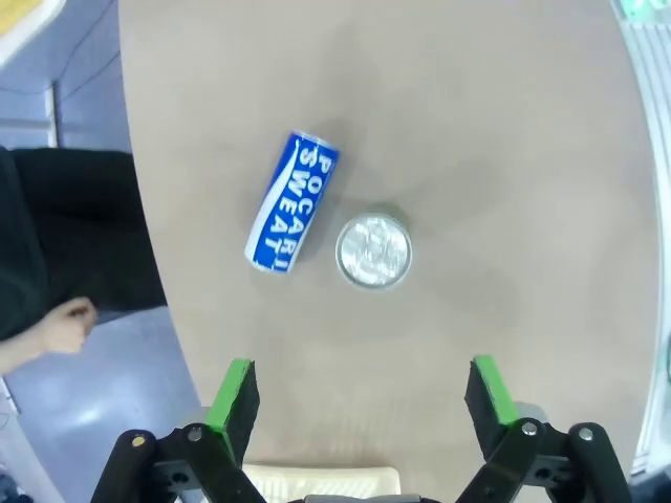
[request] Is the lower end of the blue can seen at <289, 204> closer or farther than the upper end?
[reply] farther
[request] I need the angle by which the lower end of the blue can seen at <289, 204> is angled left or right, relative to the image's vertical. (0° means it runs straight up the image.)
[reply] left by 22 degrees
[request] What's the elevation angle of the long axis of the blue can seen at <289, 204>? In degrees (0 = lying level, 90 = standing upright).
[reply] 0 degrees
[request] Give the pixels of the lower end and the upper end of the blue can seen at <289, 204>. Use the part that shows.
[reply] <263, 270> and <317, 138>
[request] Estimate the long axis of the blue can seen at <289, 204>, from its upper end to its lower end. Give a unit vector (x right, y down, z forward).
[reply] x=-0.40, y=0.89, z=0.24
